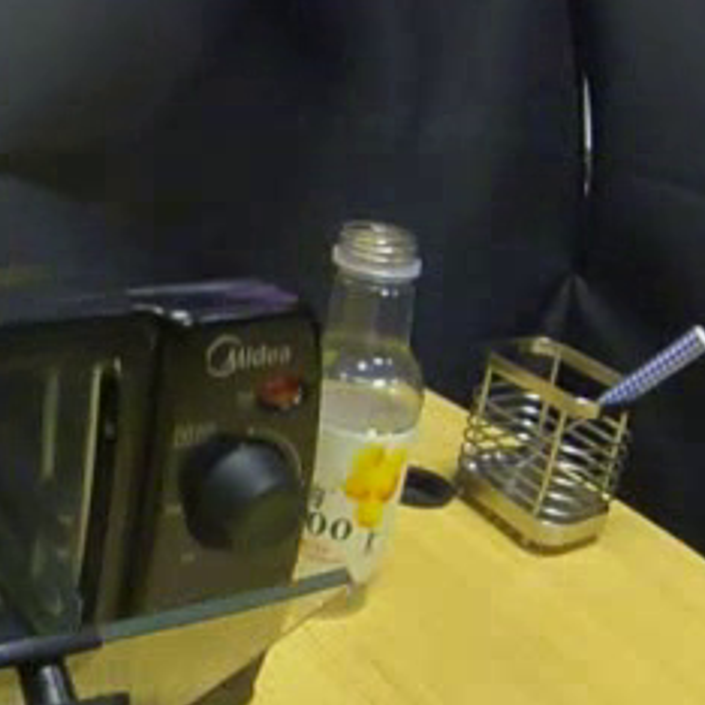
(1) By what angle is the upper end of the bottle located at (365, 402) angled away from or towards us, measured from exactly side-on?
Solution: towards by 6 deg
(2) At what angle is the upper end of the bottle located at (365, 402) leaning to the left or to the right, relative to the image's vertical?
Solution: right by 5 deg
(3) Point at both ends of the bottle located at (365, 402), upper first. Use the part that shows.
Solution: (372, 221) and (339, 582)
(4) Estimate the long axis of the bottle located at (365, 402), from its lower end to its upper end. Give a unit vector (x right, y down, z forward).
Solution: x=0.08, y=-1.00, z=-0.06
